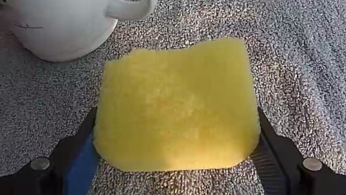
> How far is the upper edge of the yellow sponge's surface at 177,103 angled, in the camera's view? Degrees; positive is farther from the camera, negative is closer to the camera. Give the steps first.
Normal (right, down, forward): (-0.07, -0.42, -0.91)
Result: 23
